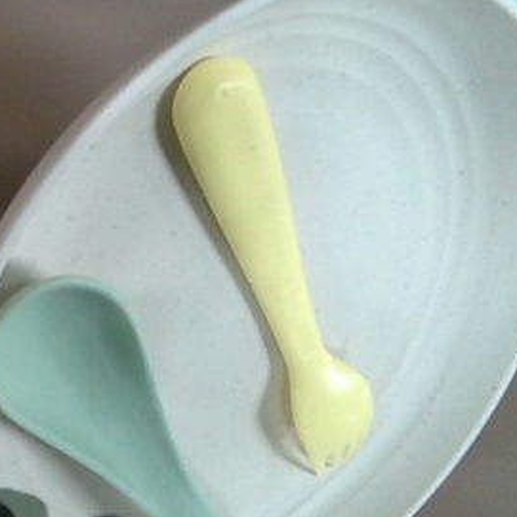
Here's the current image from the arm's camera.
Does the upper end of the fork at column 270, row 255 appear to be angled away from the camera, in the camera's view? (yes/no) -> no
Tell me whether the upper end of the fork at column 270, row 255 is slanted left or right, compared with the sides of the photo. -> left
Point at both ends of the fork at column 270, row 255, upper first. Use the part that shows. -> column 195, row 62 and column 351, row 467
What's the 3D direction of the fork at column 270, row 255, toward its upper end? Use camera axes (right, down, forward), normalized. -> x=-0.26, y=-0.70, z=-0.67
